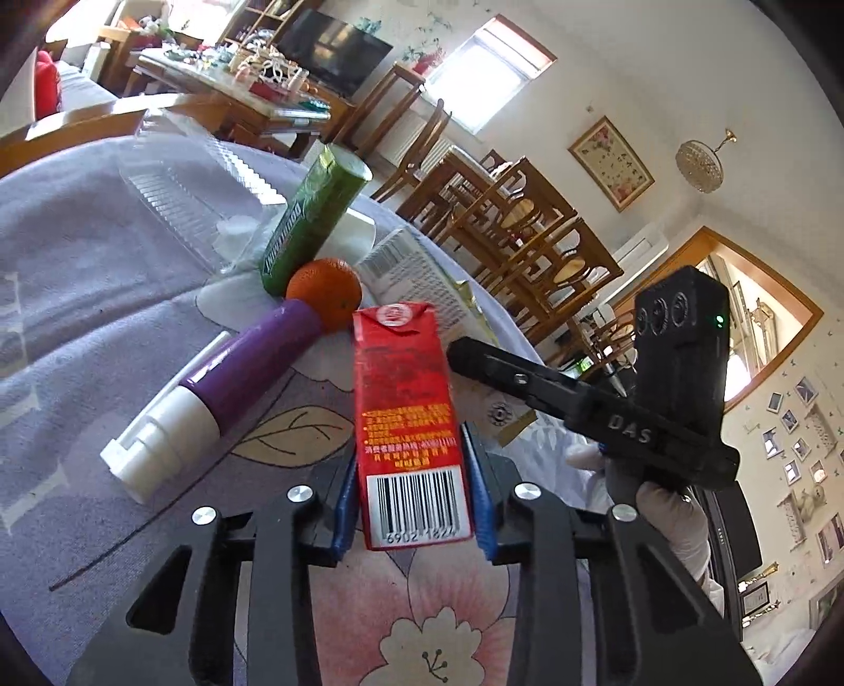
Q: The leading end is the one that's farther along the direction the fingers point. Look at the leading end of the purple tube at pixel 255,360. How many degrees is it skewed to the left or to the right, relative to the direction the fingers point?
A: to the right by 17°
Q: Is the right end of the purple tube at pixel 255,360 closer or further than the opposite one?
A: further
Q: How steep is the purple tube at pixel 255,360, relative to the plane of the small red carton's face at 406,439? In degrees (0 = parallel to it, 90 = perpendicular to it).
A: 25°
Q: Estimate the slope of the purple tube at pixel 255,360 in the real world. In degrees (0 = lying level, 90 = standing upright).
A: 0°
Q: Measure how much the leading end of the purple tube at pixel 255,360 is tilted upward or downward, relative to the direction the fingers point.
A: upward by 18°
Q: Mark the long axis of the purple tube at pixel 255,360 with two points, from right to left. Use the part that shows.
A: 314,310 and 200,412
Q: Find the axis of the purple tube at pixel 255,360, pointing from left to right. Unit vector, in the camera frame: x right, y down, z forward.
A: x=0.26, y=-0.49, z=0.83
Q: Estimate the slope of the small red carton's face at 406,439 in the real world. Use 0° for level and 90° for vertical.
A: 39°
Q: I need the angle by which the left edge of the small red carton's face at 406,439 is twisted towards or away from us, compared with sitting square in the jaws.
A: 0°
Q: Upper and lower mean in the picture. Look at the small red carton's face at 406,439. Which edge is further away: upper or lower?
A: the upper edge
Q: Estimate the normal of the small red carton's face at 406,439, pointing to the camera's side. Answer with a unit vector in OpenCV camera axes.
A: x=0.03, y=-0.55, z=-0.84
